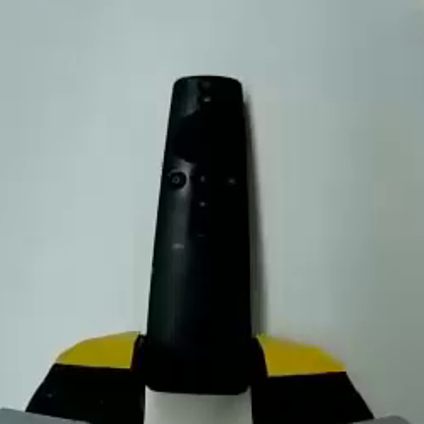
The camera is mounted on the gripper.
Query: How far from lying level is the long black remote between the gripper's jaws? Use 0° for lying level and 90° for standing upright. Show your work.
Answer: Ends: lower (201,393); upper (202,76)
Axis, upper to lower (right, down, forward): x=0.01, y=0.93, z=-0.36
Up: x=-0.05, y=-0.40, z=-0.92
Result: 2 deg.
